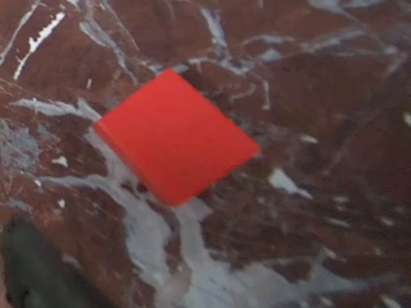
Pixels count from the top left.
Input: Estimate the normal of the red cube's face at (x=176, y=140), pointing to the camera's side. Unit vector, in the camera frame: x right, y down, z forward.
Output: [0.29, -0.09, -0.95]
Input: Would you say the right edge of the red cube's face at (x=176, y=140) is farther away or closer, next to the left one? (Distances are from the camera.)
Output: Farther away
